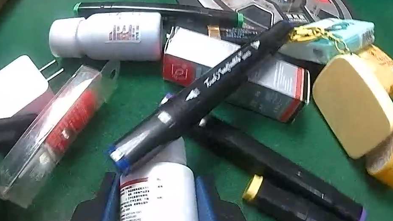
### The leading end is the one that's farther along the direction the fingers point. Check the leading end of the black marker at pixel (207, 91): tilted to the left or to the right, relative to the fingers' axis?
right

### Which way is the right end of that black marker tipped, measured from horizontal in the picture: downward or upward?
up

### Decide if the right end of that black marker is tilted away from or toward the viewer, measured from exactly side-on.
away

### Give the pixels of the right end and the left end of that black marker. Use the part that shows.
(297, 17) and (114, 164)

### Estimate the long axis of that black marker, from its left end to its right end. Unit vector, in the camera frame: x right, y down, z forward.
(0.69, -0.56, 0.45)

